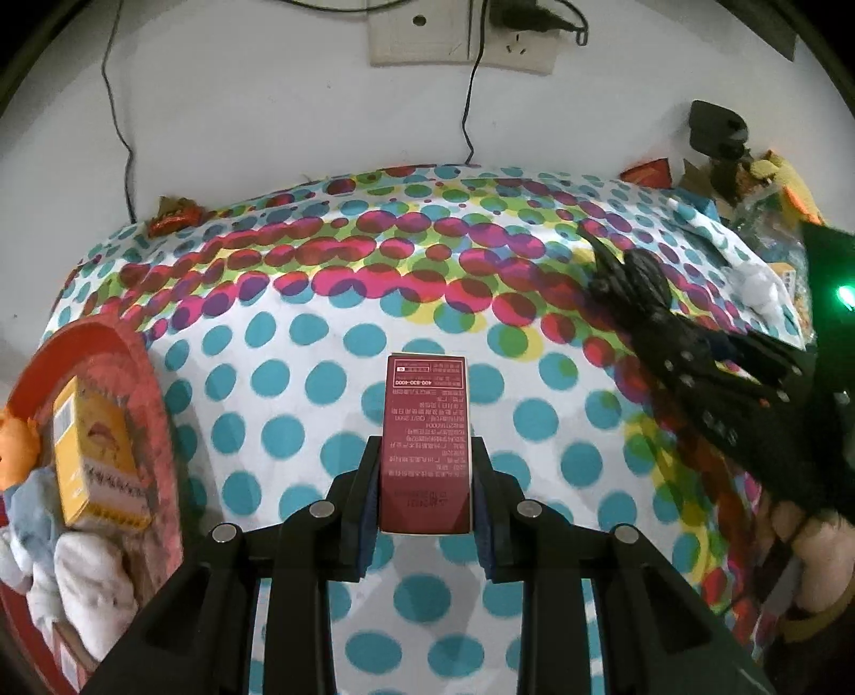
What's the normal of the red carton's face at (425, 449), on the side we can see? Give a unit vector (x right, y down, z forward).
[0.08, -0.50, -0.86]
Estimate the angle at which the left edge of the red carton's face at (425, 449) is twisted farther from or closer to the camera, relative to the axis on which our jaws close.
Closer by 4 deg.
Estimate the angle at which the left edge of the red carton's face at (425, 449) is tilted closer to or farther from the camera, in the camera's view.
Closer by 5 deg.
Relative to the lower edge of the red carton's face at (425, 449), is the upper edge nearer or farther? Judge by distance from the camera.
Farther.
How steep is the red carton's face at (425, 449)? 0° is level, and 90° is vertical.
5 deg.
